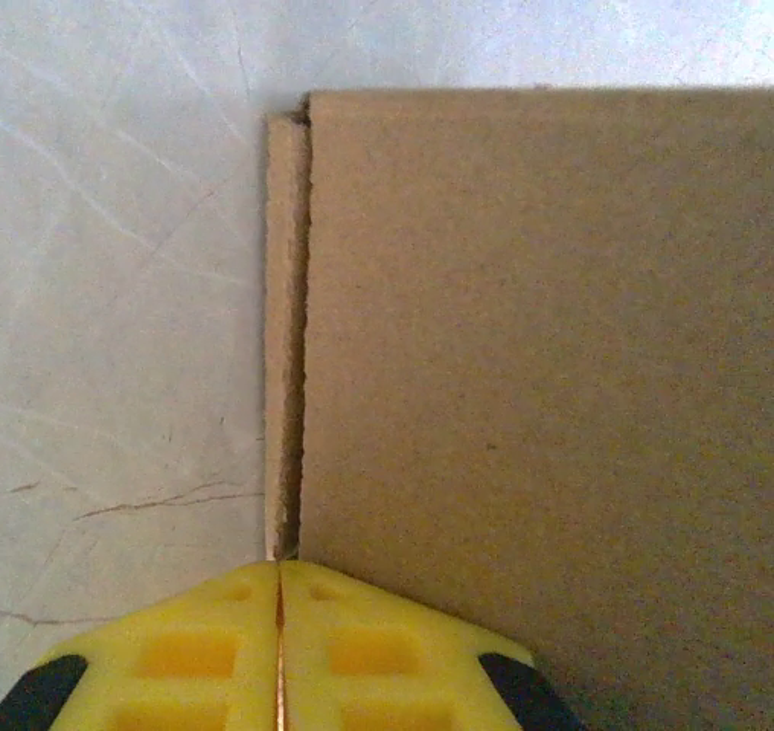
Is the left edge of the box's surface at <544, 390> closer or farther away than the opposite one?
farther away

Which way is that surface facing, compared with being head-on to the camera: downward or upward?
down

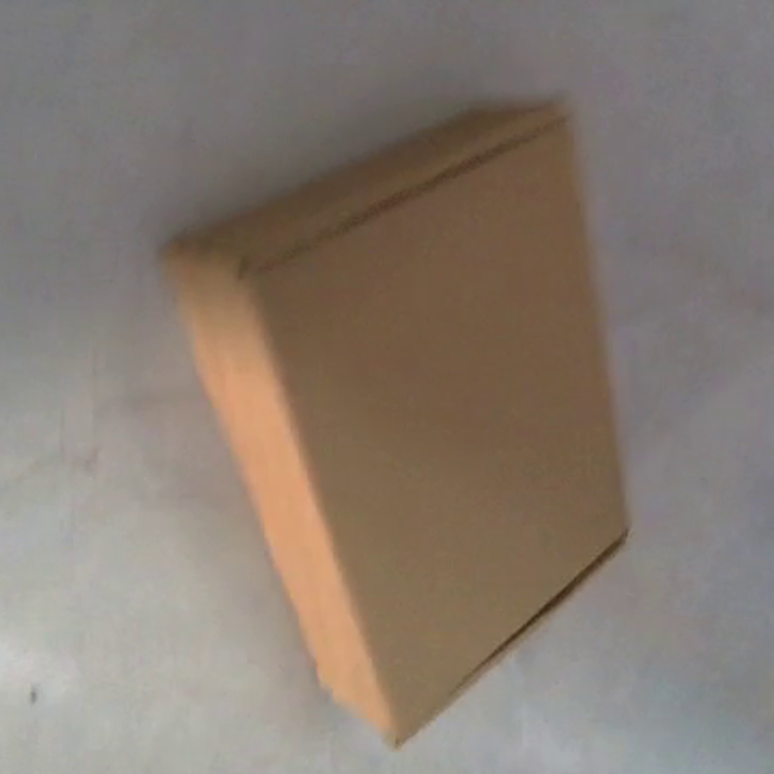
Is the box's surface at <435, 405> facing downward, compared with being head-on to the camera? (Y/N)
Y

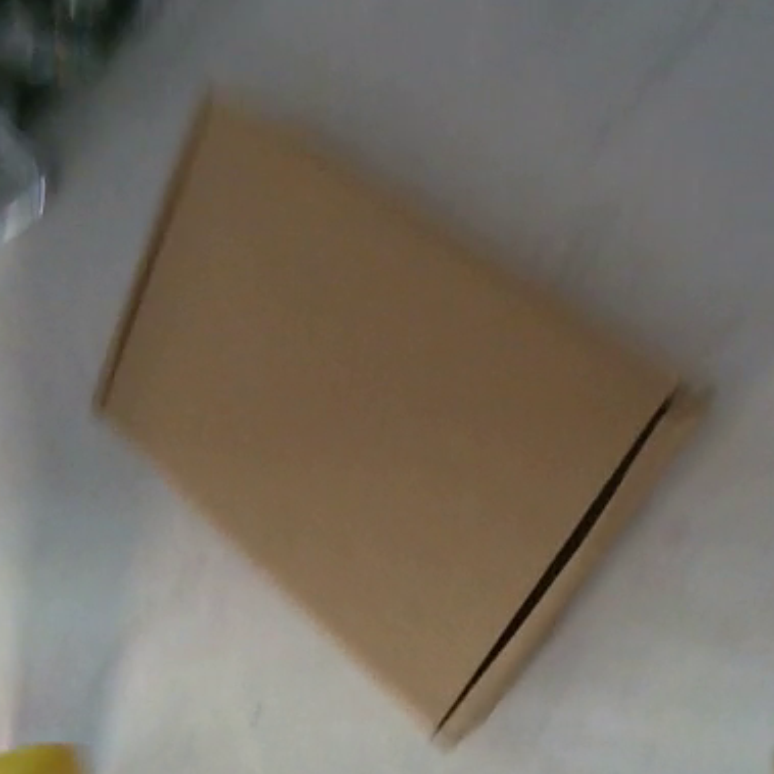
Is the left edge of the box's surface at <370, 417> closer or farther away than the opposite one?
farther away

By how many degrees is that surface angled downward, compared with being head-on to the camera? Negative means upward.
5

